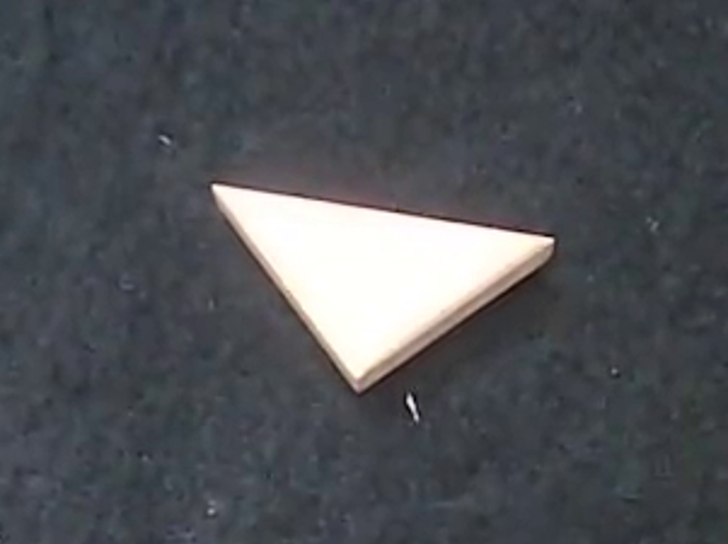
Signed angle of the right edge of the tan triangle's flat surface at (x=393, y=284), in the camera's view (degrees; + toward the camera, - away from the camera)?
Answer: 2
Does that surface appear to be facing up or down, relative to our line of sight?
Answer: up
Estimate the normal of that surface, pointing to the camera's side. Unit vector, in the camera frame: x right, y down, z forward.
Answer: x=-0.06, y=-0.41, z=-0.91
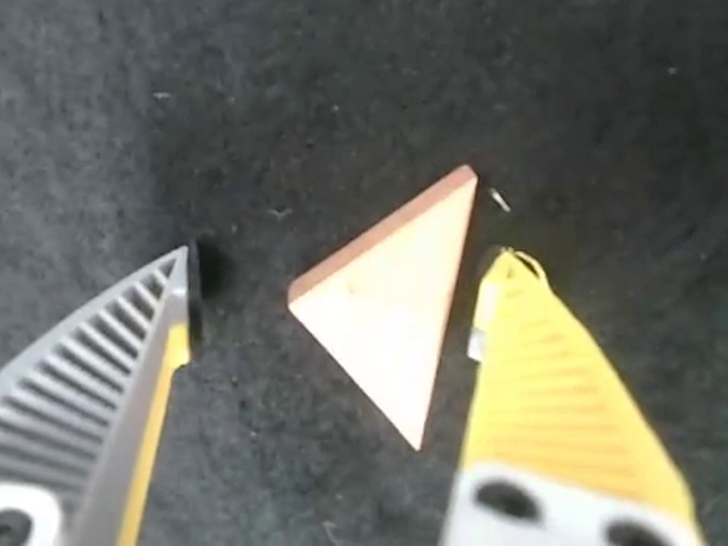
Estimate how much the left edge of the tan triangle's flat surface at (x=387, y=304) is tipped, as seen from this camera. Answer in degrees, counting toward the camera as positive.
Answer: 11
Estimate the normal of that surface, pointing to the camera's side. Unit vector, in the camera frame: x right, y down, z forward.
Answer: x=0.14, y=0.47, z=-0.87
